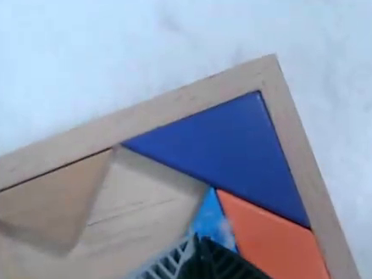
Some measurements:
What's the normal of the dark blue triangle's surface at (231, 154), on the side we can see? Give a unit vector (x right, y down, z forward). [-0.03, -0.12, -0.99]
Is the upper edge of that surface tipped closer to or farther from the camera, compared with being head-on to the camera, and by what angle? 5° farther
